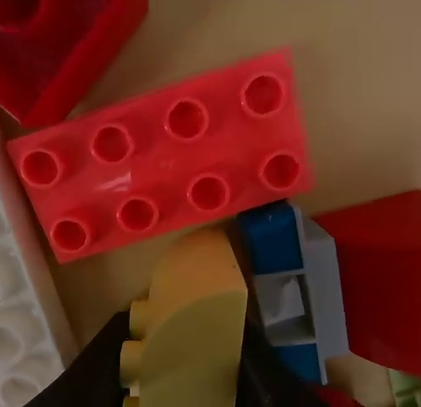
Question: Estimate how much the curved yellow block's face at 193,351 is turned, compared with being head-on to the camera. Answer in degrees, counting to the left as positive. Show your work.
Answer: Normal (right, down, forward): [0.11, 0.25, -0.96]
Result: -4

